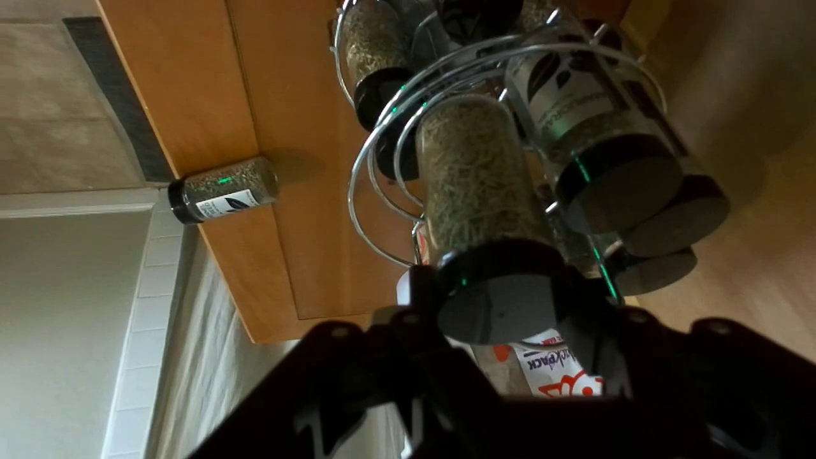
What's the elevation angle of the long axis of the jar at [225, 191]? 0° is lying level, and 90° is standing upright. 2 degrees
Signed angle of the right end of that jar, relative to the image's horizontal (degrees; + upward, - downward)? 15
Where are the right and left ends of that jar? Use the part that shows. [276, 177] and [170, 205]
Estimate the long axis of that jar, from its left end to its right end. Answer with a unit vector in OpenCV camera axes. [0.97, -0.25, -0.05]
